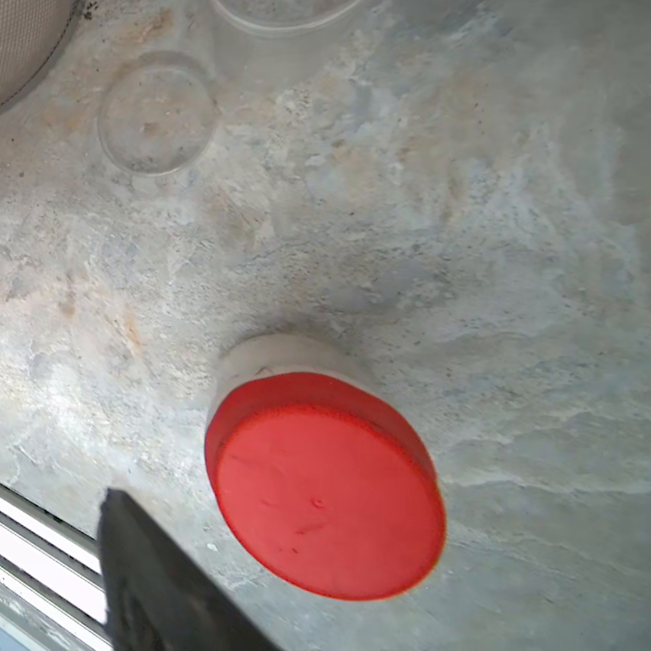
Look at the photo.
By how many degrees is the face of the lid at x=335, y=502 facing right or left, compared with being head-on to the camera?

3 degrees right.

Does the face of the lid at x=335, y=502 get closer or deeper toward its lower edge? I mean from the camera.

Deeper.

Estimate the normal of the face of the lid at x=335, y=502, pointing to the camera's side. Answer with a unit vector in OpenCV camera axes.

(0.09, 0.16, -0.98)

